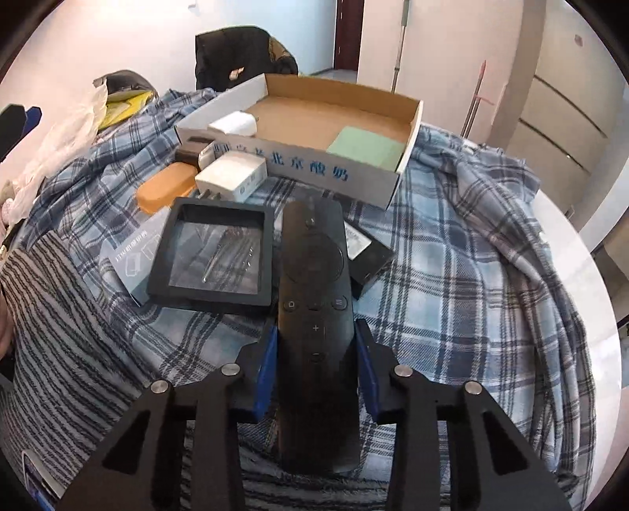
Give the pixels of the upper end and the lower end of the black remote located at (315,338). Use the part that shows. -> (311,199) and (319,474)
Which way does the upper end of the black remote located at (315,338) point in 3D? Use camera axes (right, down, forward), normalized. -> x=-0.03, y=-0.88, z=0.48
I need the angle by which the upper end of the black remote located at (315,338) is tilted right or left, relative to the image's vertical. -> 2° left
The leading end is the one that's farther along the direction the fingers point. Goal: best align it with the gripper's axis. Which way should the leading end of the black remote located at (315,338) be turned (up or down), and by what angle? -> turn it 48° down
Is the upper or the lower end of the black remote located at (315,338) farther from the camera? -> upper
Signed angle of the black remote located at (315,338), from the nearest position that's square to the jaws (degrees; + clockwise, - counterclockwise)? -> -2
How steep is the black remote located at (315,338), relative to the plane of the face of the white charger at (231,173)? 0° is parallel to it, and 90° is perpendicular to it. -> 4°
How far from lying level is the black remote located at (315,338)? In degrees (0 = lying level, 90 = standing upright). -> 7°
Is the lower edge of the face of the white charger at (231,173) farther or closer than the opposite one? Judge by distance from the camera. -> closer
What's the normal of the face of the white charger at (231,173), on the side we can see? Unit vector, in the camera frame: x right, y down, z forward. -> x=0.04, y=-0.55, z=-0.83
